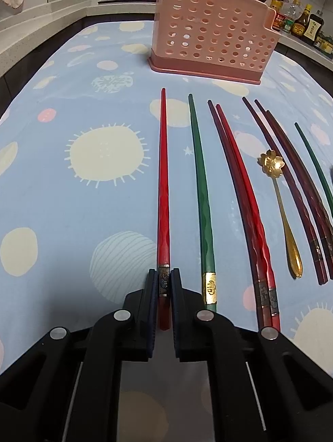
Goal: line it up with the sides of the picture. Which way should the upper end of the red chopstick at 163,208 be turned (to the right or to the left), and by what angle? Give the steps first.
Ends: upper 163,88; lower 163,329
Result: 0 degrees

